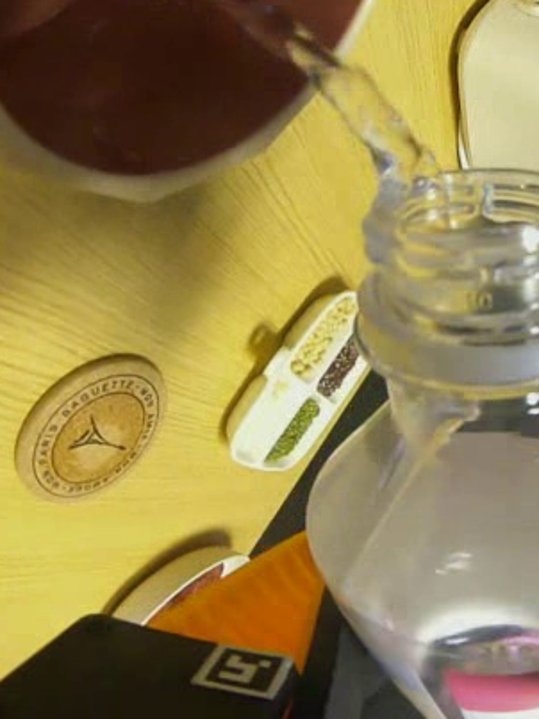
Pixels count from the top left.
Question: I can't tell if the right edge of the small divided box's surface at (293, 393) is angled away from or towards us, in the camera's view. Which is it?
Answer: Away.

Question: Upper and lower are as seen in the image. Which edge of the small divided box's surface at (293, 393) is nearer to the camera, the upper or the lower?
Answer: Upper.

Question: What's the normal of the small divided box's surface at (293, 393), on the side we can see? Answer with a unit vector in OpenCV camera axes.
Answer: (0.73, 0.41, -0.55)

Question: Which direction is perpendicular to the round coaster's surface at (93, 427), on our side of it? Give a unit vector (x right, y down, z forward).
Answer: (0.79, 0.46, -0.41)

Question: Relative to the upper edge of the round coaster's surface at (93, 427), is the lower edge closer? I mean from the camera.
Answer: No.

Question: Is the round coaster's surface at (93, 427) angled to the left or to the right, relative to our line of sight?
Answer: Right.

